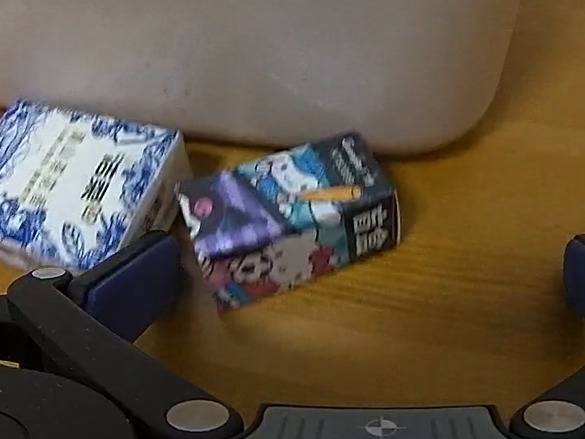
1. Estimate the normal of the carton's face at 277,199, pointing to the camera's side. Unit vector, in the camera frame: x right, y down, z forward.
x=-0.07, y=-0.55, z=-0.83
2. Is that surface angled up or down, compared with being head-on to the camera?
up
